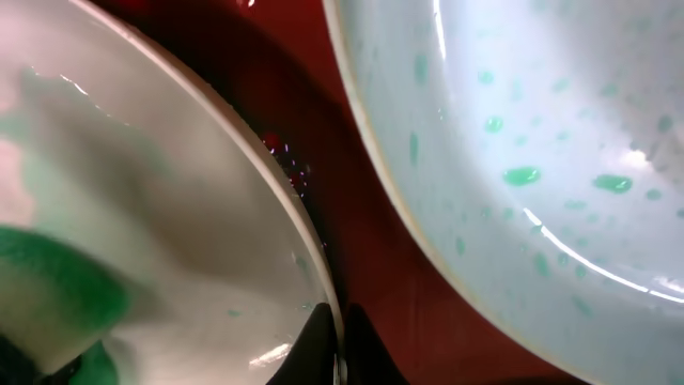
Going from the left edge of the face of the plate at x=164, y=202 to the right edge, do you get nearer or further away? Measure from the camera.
nearer
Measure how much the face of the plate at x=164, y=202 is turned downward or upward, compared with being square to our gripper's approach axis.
down by 1°
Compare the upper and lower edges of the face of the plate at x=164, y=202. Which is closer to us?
upper
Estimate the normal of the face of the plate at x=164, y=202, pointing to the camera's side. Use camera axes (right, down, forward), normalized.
(-0.17, 0.43, -0.89)
